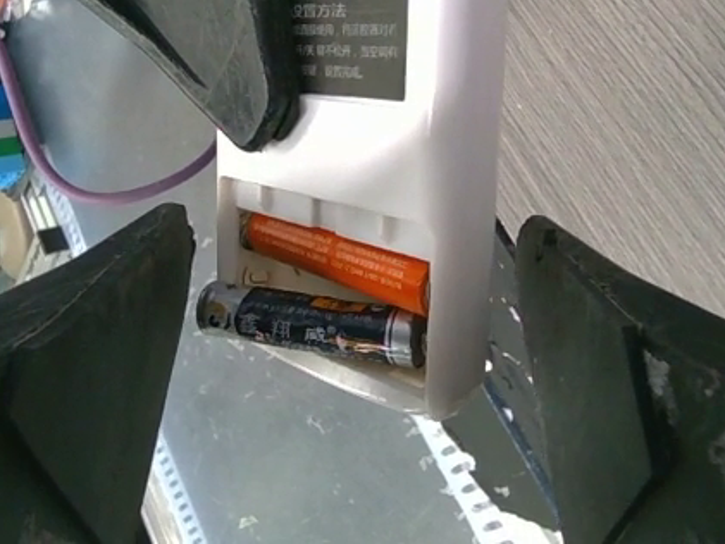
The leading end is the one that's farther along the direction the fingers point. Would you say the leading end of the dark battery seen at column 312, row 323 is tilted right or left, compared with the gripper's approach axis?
left

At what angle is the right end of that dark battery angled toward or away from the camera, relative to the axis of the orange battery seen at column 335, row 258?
away from the camera by 4°

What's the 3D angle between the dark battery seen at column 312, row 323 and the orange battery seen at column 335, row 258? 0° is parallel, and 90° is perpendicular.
11°

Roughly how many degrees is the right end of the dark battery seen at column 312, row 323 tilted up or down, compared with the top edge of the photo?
down by 10°

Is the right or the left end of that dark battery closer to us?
the right end

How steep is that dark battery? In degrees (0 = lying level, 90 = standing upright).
13°

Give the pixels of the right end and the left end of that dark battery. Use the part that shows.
column 427, row 342 and column 197, row 303

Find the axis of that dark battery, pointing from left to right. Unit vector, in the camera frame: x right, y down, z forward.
x=0.82, y=0.09, z=-0.56

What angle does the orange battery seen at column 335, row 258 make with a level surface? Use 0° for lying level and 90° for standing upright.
4°

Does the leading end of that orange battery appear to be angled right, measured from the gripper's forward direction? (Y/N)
N

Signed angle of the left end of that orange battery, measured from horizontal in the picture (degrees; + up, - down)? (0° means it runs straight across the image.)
19

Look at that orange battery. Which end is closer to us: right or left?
the right end

